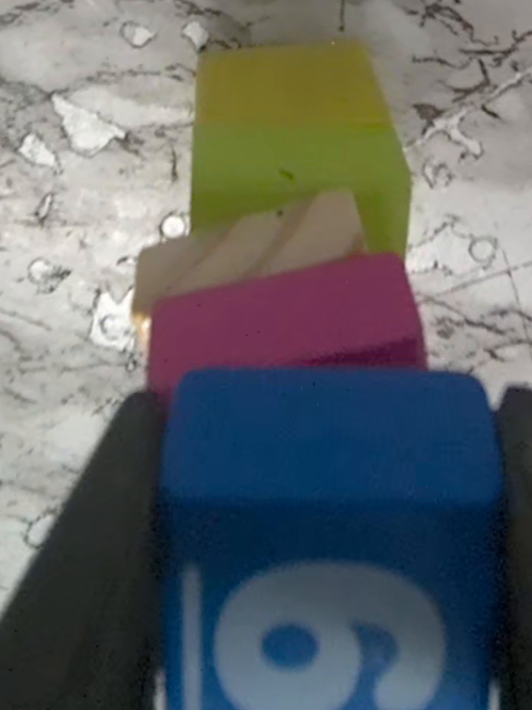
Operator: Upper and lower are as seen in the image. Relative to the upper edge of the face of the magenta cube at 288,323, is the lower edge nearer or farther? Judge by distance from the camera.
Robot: Nearer.
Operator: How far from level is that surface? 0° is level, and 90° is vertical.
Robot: 83 degrees.
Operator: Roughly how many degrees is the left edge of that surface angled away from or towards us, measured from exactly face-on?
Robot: 12 degrees away from us.
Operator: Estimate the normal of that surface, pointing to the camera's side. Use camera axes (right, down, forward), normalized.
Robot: (-0.16, -0.69, -0.71)
